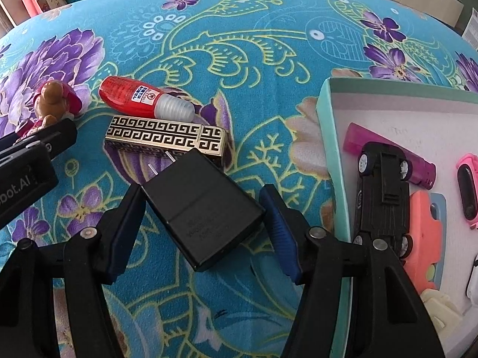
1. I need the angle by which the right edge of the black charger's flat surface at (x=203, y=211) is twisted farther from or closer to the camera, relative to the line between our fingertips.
Closer by 8°.
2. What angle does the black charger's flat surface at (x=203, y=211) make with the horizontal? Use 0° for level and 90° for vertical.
8°.
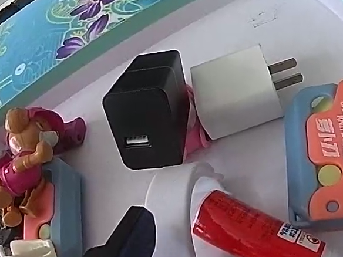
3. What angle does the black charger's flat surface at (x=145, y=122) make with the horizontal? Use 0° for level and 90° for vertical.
65°.
